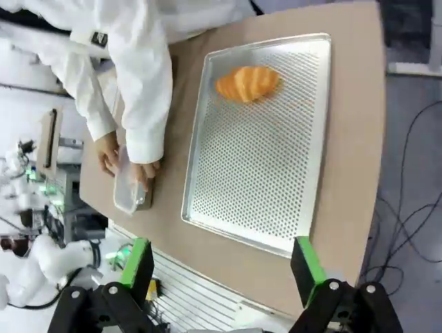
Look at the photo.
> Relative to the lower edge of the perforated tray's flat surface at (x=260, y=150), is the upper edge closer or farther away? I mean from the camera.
Farther away
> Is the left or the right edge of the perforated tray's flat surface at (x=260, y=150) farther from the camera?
The left edge
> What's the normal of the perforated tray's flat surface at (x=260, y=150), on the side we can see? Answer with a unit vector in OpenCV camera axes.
(-0.64, -0.09, -0.76)
